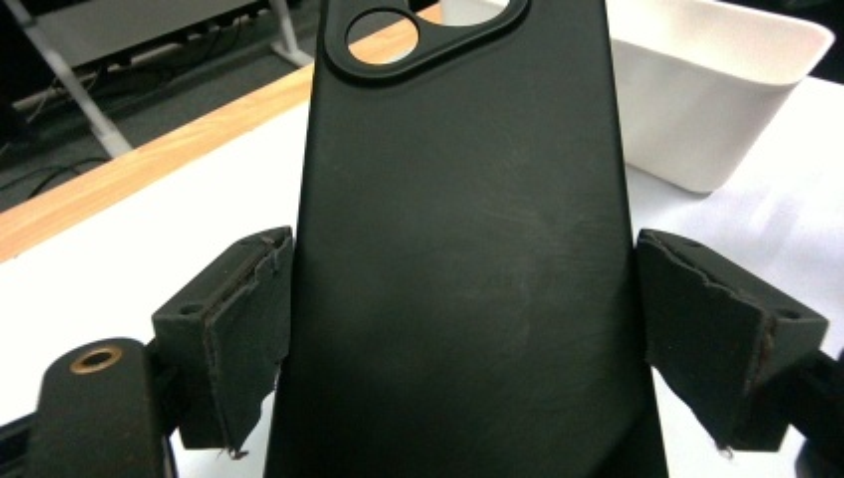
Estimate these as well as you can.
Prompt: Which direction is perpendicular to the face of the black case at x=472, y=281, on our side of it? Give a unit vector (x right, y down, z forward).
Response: [-0.08, -0.24, -0.97]

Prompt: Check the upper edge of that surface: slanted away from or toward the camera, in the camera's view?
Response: away

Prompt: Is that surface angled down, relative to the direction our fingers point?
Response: no

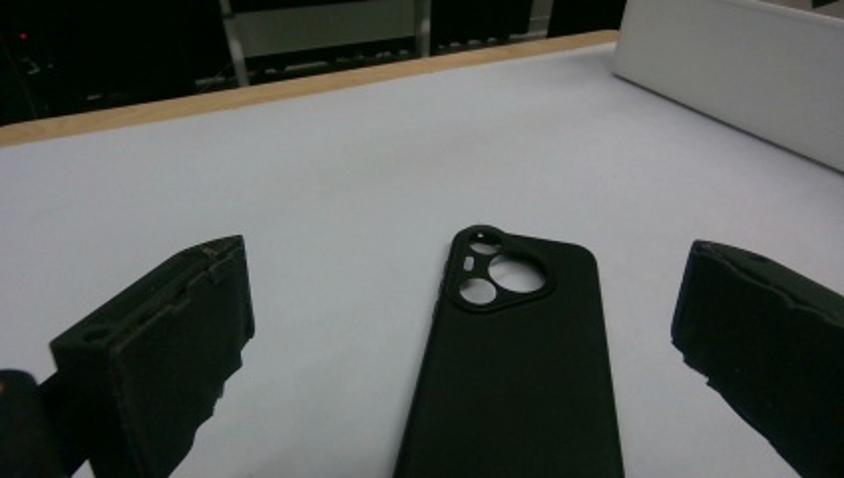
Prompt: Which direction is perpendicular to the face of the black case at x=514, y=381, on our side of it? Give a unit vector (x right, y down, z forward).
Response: [0.03, -0.76, -0.65]

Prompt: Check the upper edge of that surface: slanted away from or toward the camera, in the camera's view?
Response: away

